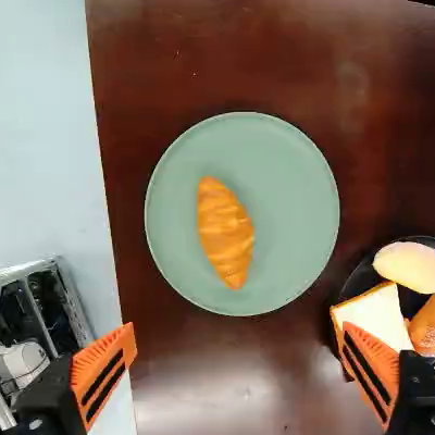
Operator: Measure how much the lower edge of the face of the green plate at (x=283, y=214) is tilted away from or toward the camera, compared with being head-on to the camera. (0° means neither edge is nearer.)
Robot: away by 1°
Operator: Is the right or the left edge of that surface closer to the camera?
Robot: left
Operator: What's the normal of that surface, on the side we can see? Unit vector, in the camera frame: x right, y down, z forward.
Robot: x=0.08, y=0.02, z=-1.00
